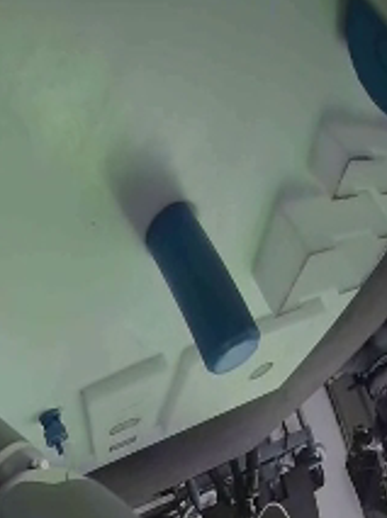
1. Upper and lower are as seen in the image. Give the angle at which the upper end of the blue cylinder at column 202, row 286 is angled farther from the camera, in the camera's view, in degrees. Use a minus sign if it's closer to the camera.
27
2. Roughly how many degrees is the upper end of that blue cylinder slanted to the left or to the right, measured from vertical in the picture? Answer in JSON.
{"direction": "left", "degrees": 26}
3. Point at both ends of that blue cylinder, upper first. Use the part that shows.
column 161, row 210 and column 237, row 366
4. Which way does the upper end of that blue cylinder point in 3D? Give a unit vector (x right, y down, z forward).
x=-0.47, y=-0.74, z=0.49
